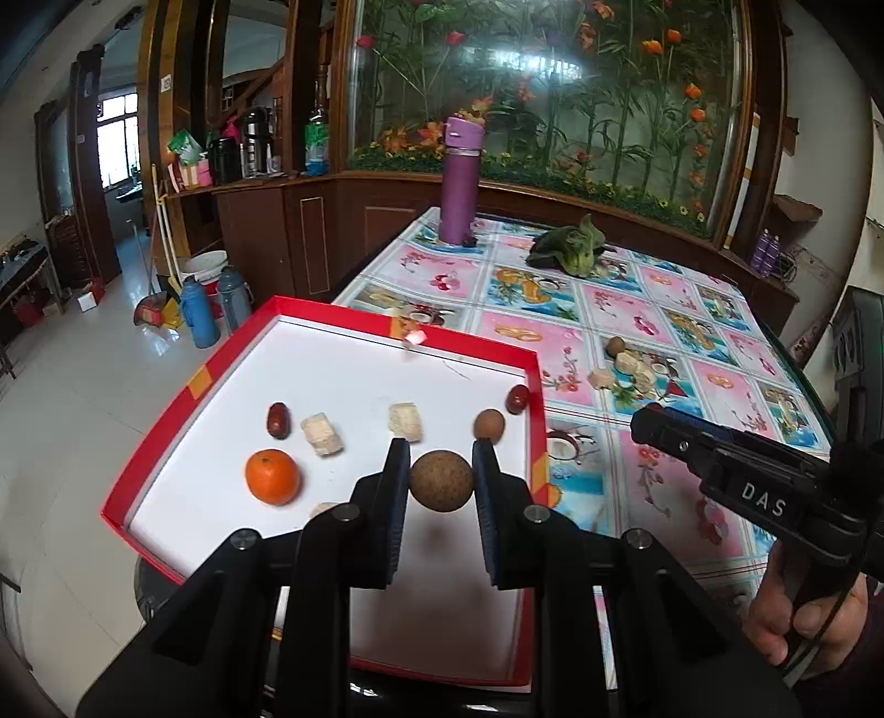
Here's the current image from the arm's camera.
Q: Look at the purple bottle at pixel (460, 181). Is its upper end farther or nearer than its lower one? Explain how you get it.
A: Ends: upper (467, 118); lower (453, 244)
Axis, lower to upper (right, down, forward): (0.09, -0.76, -0.64)
Result: Nearer.
